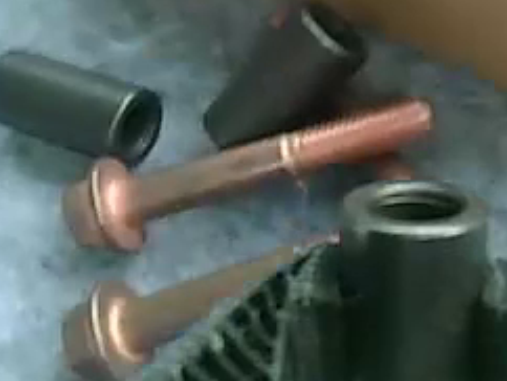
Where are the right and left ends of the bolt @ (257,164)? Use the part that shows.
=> (431,113) and (65,220)
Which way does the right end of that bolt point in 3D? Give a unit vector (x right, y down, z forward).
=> [0.93, -0.27, -0.24]
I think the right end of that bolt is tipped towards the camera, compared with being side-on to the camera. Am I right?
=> yes
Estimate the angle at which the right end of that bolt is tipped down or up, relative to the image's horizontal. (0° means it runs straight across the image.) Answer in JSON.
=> {"direction": "up", "degrees": 16}
